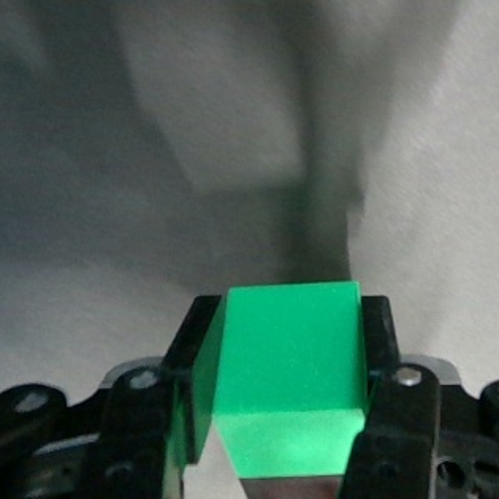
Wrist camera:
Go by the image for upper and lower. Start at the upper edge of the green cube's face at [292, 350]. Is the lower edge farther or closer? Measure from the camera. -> closer
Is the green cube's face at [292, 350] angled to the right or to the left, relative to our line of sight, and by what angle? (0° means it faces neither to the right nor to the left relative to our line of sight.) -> left by 5°
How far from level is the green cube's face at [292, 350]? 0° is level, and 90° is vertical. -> 88°
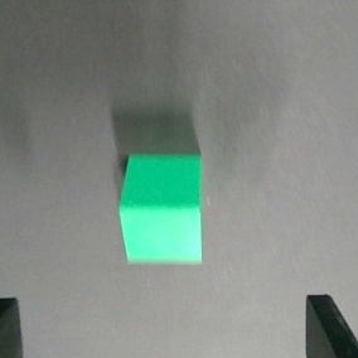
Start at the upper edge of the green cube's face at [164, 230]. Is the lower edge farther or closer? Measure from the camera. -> farther
